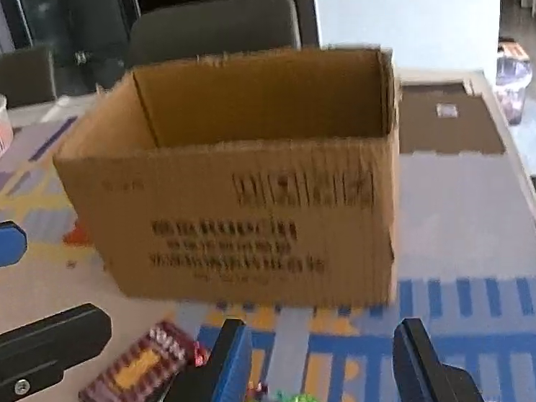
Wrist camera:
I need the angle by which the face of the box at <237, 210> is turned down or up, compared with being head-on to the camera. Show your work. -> Normal (right, down, forward): [-0.19, 0.66, -0.73]
Result: down by 44°
